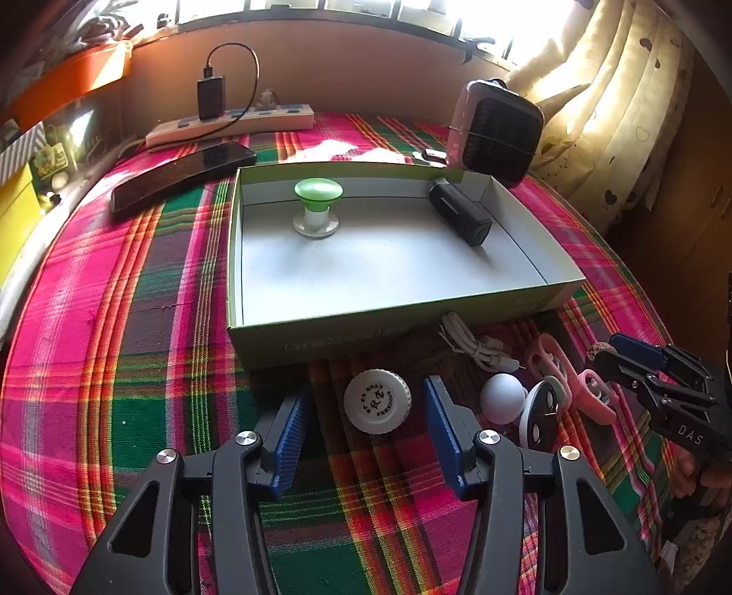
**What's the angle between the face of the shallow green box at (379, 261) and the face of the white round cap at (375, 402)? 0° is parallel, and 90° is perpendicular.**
30 deg

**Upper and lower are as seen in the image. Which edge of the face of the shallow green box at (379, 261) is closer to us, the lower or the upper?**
The lower edge

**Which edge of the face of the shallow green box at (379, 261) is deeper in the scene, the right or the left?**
The right edge

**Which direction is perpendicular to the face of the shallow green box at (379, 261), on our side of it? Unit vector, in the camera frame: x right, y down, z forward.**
(0.18, -0.62, -0.76)

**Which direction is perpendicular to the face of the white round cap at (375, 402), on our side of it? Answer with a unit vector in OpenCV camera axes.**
(-0.19, -0.31, -0.93)

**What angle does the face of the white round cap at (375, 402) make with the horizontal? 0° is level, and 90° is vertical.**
30 deg

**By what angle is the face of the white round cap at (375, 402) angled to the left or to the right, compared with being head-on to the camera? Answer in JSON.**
{"direction": "left", "degrees": 9}

